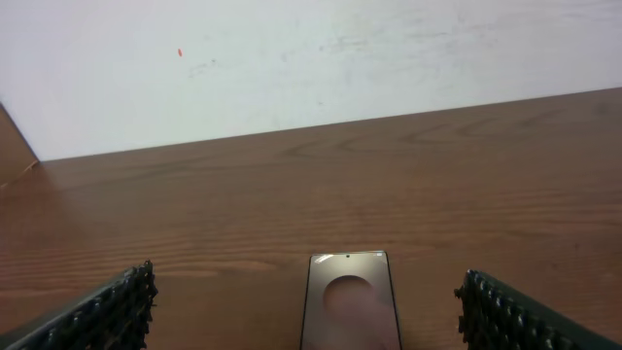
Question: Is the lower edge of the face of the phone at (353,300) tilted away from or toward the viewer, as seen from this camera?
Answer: toward

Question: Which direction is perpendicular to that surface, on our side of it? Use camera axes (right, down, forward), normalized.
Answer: [-0.13, -0.83, -0.54]

